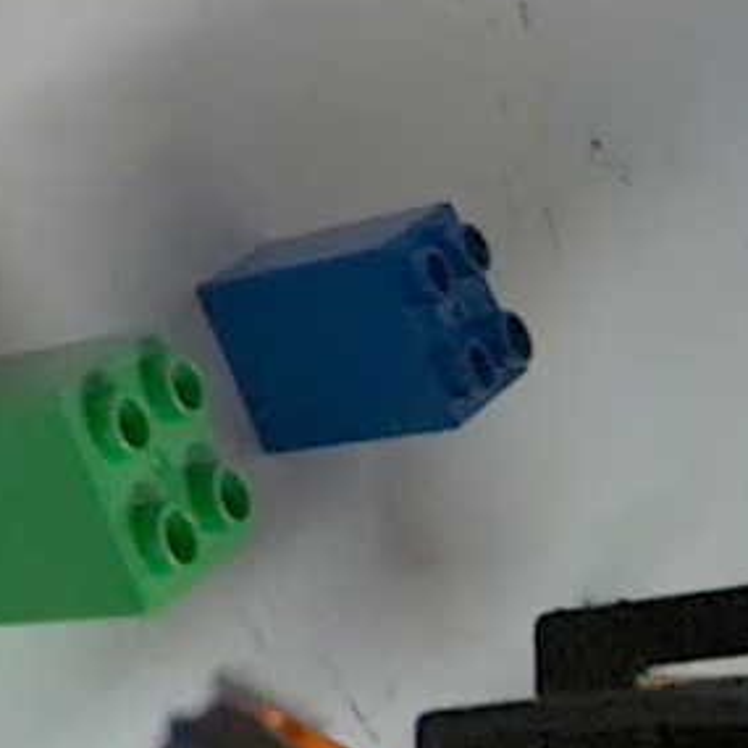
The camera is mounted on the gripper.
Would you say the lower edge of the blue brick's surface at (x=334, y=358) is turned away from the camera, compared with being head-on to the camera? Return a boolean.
True
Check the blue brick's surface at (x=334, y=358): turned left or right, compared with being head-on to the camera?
Left
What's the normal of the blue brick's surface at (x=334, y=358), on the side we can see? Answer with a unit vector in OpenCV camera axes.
(-0.46, 0.31, -0.83)
